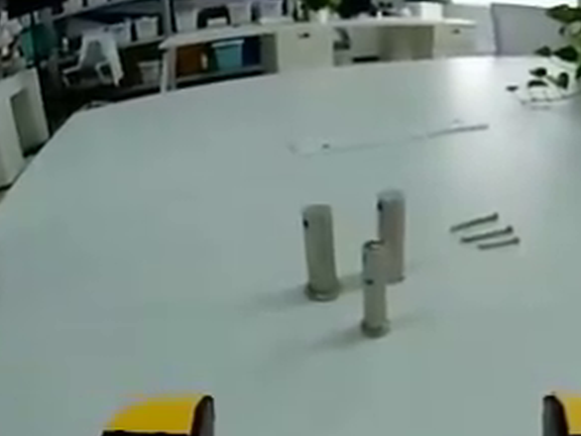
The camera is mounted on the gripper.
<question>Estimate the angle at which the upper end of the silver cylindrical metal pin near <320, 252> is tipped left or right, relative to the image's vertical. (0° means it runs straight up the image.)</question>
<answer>Left by 5 degrees</answer>
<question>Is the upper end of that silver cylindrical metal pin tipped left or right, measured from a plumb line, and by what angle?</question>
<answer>0 degrees</answer>
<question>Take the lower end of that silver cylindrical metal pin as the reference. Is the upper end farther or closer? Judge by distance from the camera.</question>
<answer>Closer</answer>
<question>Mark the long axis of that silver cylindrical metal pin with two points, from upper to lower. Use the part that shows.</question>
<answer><316, 204> and <324, 300></answer>
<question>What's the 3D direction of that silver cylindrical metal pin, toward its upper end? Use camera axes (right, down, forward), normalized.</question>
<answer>x=-0.10, y=-0.87, z=-0.47</answer>
